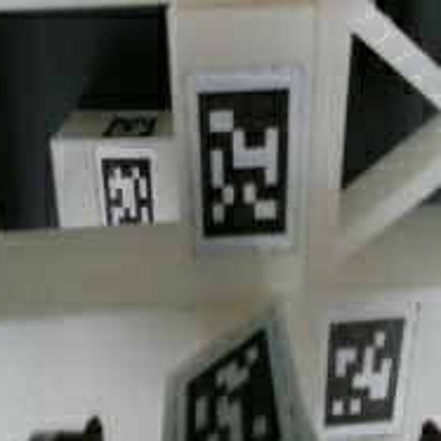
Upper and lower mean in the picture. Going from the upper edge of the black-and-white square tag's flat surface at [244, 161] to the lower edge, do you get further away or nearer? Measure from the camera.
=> Further away
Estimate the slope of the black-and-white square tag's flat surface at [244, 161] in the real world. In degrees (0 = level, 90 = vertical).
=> 1°
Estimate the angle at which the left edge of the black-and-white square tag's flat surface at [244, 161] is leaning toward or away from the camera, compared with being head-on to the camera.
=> 4° toward
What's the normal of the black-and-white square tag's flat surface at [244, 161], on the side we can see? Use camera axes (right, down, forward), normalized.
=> (0.01, 0.41, -0.91)
